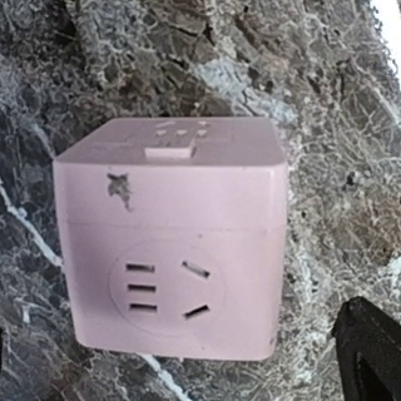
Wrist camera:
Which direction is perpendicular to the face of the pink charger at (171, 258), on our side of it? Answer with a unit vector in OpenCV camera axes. (-0.09, 0.37, -0.93)
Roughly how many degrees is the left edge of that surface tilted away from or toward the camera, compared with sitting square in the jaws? Away by 9°
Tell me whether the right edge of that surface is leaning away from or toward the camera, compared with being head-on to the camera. Toward
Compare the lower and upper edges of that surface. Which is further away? Lower
